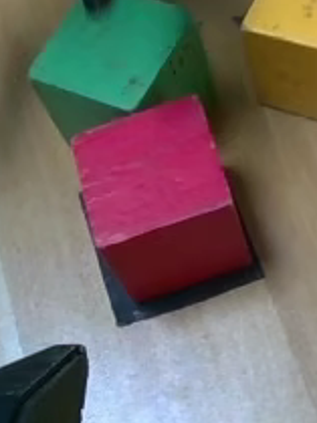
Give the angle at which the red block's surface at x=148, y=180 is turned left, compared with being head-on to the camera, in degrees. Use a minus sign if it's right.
15
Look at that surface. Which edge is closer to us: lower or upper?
lower
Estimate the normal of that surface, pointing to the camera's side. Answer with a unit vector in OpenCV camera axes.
[-0.21, -0.47, -0.86]
